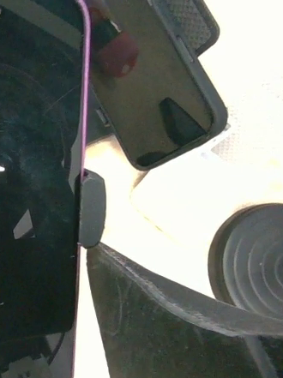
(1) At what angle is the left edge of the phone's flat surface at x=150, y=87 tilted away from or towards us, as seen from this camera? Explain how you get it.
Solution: Normal (right, down, forward): [-0.60, 0.33, -0.73]
Result: Away by 36 deg
